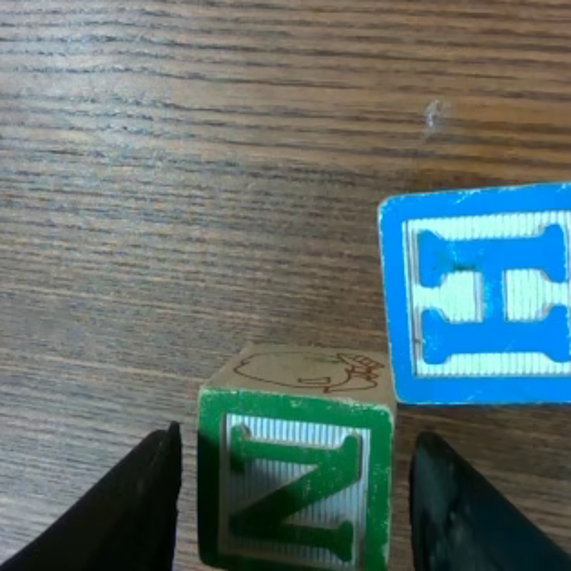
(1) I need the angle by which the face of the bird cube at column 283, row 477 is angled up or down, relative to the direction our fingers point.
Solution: up by 23°
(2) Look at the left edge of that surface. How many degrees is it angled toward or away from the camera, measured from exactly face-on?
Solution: away by 14°
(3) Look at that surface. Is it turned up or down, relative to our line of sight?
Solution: down
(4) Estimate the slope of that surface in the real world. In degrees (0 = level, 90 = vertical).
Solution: 3°
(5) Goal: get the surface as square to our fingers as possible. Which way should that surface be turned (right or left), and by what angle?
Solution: turn it right by 13°
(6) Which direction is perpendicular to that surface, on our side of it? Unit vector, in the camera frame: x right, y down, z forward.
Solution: x=-0.23, y=0.10, z=-0.97
